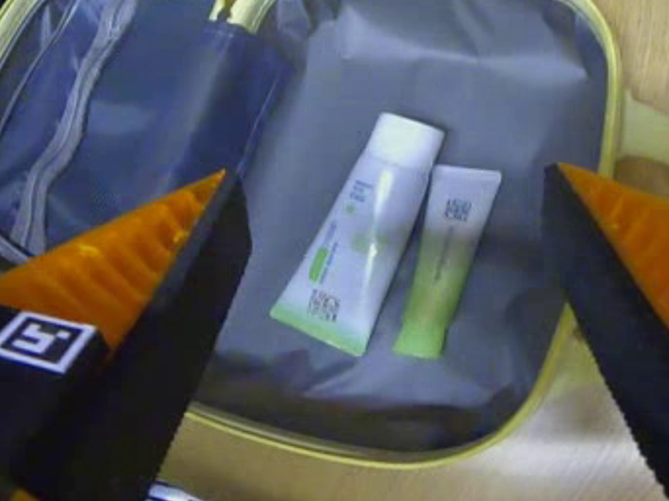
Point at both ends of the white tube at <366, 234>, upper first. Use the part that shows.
<407, 117> and <321, 347>
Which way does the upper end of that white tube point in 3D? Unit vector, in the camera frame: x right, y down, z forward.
(0.29, -0.93, -0.22)
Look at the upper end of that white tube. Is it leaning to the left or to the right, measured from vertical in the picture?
Right.
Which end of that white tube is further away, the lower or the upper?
Lower.
